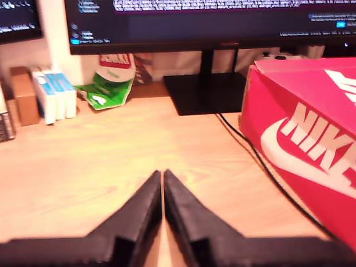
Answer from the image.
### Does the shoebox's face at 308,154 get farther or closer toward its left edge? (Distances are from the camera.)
Farther.

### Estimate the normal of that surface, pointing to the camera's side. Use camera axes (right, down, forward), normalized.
[-0.95, 0.06, -0.29]

